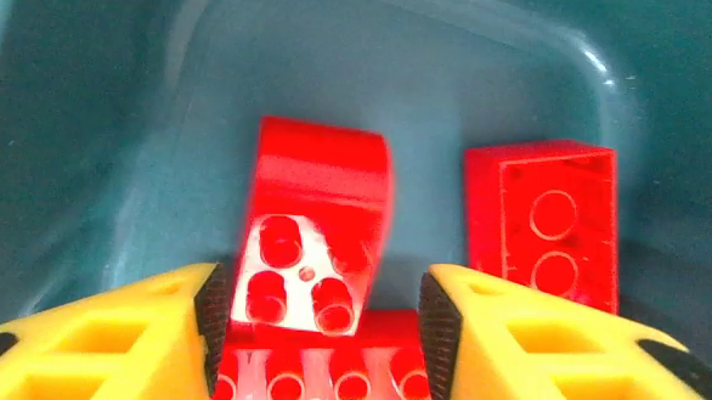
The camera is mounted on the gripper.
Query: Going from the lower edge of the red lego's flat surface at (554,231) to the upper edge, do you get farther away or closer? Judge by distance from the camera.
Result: closer
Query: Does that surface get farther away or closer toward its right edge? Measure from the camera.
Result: farther away
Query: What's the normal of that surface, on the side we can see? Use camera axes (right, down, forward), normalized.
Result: x=0.14, y=0.27, z=-0.95
